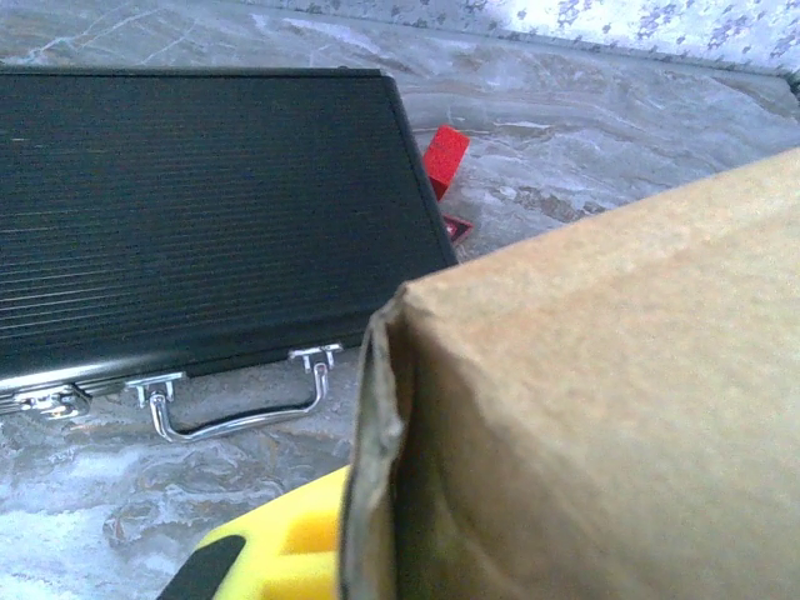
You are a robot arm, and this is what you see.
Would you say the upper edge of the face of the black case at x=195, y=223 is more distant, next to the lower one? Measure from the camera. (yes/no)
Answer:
yes
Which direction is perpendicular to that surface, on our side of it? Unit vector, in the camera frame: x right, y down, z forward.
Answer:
(0.27, -0.37, -0.89)
